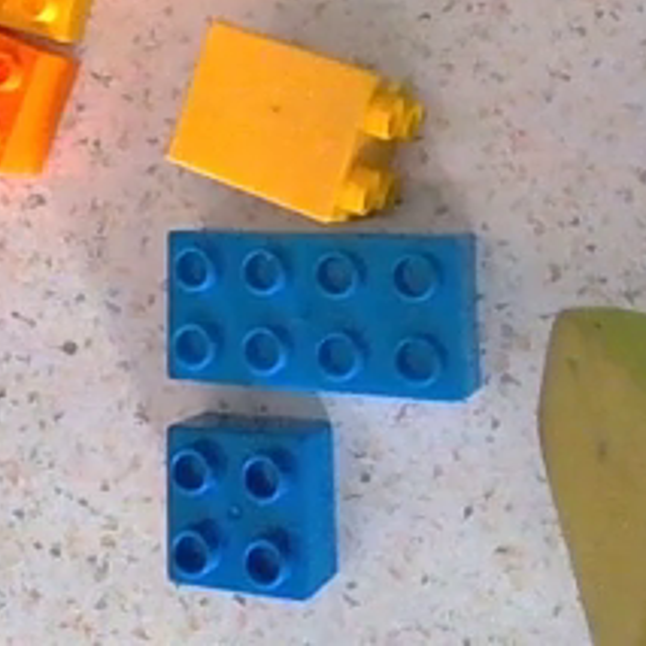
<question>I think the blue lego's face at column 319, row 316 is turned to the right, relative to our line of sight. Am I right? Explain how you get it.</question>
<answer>Normal (right, down, forward): x=-0.28, y=0.12, z=-0.95
Result: no</answer>
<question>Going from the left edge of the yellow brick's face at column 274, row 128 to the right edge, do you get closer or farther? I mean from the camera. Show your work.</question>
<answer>Normal (right, down, forward): x=-0.30, y=0.11, z=-0.95
Result: closer</answer>
